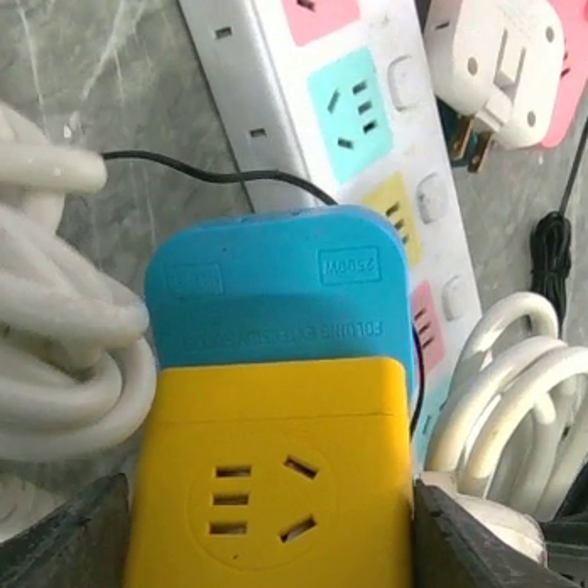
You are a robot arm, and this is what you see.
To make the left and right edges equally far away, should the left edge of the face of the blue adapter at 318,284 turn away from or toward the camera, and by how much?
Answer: Turn it toward the camera by 5 degrees
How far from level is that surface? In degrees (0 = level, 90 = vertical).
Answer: 53 degrees
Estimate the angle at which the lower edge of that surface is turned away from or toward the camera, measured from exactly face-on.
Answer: Toward by 4 degrees
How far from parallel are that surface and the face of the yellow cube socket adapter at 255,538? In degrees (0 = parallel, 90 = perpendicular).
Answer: 33 degrees
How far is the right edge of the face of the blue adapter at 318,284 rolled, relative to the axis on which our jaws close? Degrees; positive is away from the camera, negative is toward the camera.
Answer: -6
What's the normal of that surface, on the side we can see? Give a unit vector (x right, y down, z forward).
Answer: [-0.11, -0.06, -0.99]
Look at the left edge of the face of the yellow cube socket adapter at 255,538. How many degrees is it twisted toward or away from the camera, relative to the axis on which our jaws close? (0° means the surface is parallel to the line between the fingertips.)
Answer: Away by 3 degrees
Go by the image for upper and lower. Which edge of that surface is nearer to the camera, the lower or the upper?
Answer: Lower
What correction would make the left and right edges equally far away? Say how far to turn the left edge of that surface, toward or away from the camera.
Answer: Turn it toward the camera by 6 degrees
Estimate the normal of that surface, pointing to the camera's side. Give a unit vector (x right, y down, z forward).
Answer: [-0.06, -0.59, -0.80]
